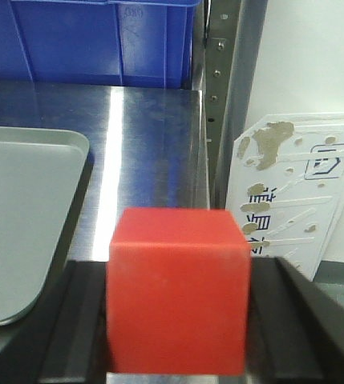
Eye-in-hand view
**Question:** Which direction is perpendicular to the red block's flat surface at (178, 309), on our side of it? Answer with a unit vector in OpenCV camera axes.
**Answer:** (0.06, 0.23, -0.97)

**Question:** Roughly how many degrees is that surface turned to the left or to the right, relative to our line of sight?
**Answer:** 5 deg to the right.

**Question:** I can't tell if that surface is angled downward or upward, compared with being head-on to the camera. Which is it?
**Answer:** Downward.

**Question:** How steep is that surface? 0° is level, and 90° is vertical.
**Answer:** 61 deg.

